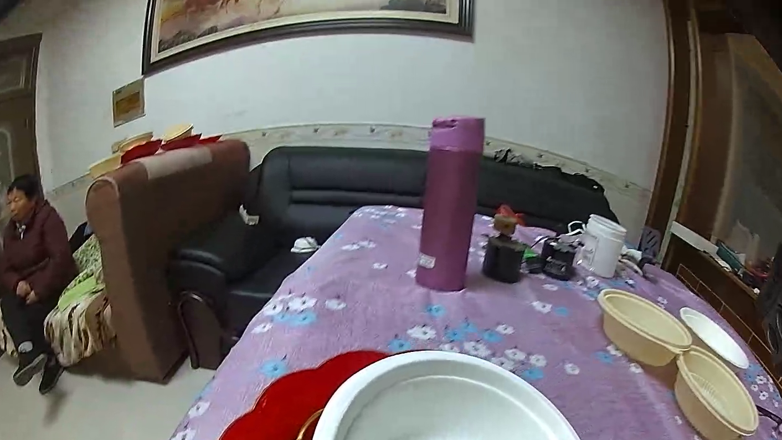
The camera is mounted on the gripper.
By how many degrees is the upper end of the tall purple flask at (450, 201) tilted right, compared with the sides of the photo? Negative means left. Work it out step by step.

Ends: upper (460, 114); lower (436, 290)
Result: 8

